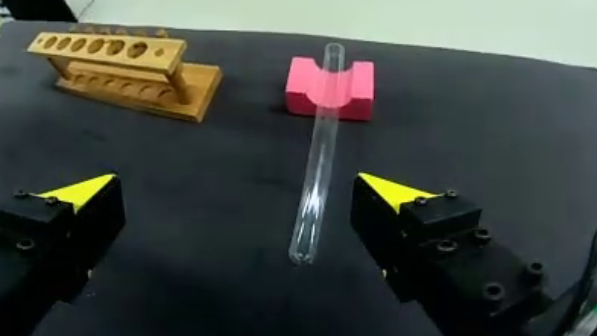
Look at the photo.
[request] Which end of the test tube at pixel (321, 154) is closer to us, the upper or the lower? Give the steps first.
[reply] Ends: upper (335, 43); lower (300, 264)
Axis, lower to upper (right, down, forward): [0.17, -0.96, 0.24]
Result: Lower.
